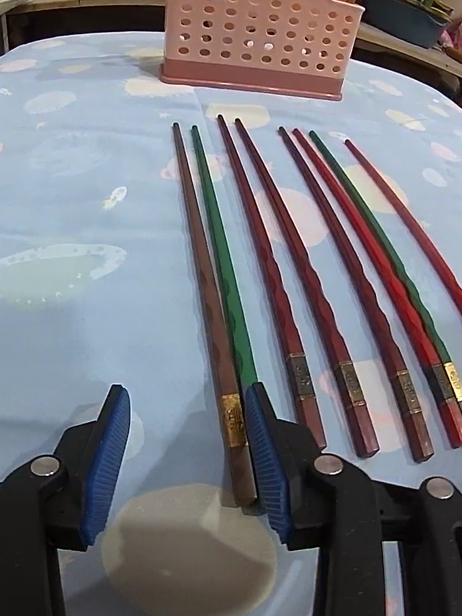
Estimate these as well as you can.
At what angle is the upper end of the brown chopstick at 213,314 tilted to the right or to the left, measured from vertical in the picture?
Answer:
left by 11°
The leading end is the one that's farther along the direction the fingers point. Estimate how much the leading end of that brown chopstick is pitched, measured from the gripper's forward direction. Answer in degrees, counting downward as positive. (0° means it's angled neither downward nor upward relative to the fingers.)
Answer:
-37
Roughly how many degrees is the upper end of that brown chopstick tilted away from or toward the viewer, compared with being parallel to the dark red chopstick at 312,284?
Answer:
0°
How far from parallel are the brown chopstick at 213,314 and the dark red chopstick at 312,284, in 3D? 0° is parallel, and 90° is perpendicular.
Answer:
1°
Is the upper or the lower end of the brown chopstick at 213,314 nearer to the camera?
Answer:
lower
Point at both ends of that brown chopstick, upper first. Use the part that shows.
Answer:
174,123 and 247,505
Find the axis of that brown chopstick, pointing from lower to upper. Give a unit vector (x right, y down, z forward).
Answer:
x=-0.19, y=-0.81, z=0.55
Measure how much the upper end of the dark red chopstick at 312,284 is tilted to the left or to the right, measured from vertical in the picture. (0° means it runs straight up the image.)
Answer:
left by 21°
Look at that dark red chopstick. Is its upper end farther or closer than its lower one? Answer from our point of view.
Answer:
farther
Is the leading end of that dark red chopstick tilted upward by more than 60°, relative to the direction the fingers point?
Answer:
no
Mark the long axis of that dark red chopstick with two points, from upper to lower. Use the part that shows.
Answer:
236,119 and 369,456
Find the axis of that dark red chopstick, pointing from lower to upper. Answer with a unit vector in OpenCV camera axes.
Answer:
x=-0.19, y=-0.82, z=0.54
